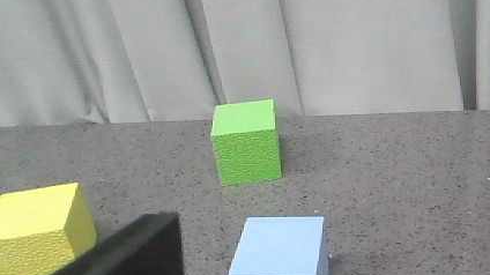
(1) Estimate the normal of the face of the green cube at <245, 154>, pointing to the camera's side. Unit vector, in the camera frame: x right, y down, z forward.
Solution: x=0.02, y=0.55, z=-0.84
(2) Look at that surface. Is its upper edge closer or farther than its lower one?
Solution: closer
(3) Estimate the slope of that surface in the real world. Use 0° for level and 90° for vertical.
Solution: 88 degrees
